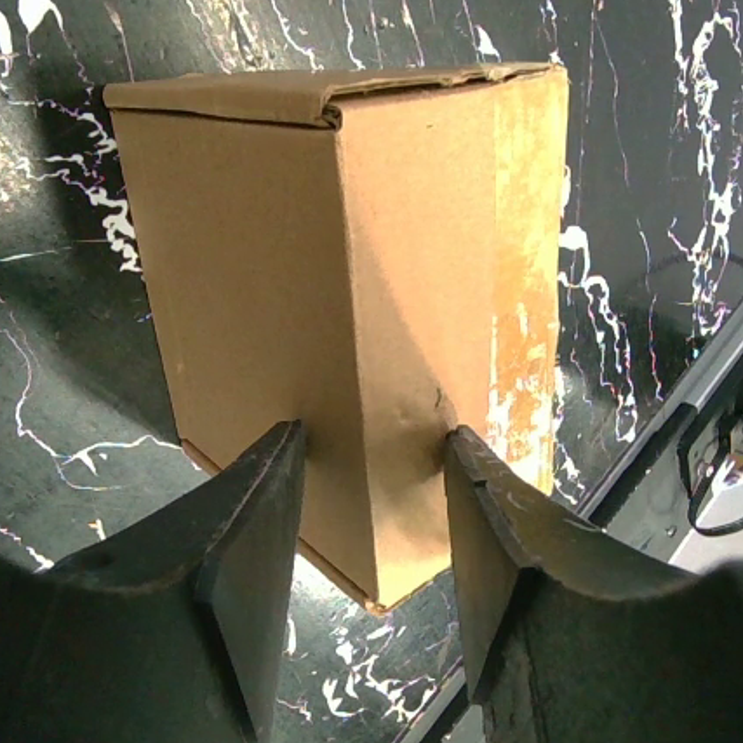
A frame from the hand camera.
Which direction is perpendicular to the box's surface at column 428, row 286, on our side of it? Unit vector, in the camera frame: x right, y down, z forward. x=0.63, y=0.32, z=-0.71
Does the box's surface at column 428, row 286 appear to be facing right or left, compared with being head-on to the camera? right
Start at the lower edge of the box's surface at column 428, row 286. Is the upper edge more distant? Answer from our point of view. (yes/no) no
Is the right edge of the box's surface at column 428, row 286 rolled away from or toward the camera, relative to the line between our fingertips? away
